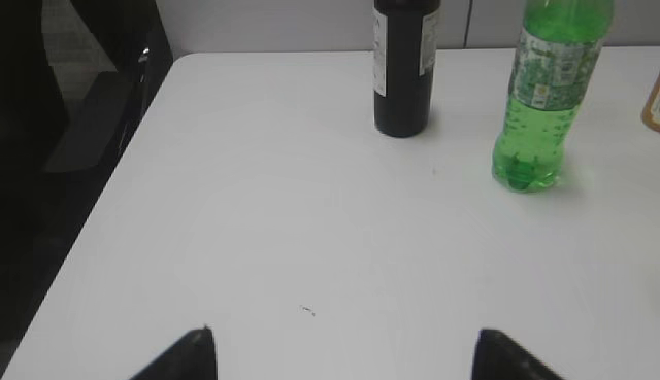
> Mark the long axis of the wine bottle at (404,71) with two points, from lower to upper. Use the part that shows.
(402,136) and (407,0)
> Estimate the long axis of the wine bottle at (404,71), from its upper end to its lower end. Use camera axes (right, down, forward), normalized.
(0.08, 0.74, 0.67)
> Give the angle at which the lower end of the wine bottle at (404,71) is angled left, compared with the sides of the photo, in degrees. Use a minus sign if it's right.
2
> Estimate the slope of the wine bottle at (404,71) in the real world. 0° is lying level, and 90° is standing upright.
86 degrees
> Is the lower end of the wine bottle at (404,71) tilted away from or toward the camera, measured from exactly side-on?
Away
